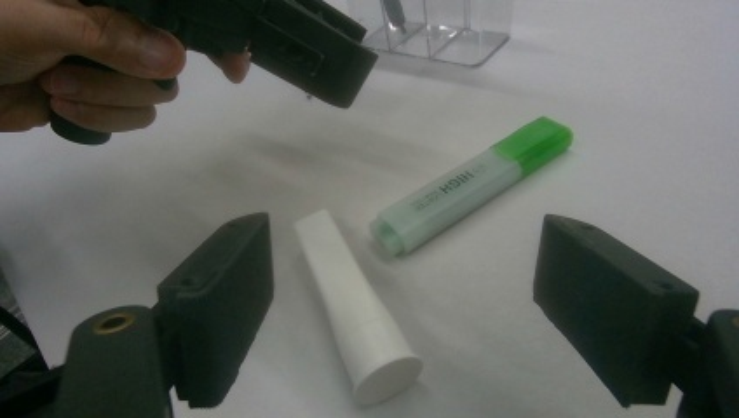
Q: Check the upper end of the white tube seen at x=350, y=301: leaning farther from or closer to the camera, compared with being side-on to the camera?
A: Farther.
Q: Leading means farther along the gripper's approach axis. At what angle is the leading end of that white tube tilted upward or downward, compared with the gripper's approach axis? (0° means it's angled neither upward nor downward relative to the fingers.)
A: 20° up.
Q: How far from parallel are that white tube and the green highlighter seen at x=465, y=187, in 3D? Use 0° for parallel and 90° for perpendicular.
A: 81°.
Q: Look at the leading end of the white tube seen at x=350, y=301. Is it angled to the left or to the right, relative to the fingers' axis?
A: Left.
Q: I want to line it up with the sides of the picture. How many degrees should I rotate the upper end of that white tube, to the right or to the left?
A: Turn it 25° right.
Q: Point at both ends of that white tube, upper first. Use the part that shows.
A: x=310, y=214 and x=395, y=395
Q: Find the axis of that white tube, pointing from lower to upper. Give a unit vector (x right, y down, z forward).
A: x=-0.38, y=-0.57, z=0.73
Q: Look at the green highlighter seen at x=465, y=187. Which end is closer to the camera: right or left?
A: Left.
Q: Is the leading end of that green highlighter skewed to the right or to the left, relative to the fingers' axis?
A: Right.
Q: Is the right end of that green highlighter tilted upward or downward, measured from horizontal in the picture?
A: Up.
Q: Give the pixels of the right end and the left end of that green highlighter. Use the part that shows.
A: x=566, y=123 and x=377, y=244
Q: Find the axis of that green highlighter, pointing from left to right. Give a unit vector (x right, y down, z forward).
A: x=0.83, y=-0.50, z=0.26
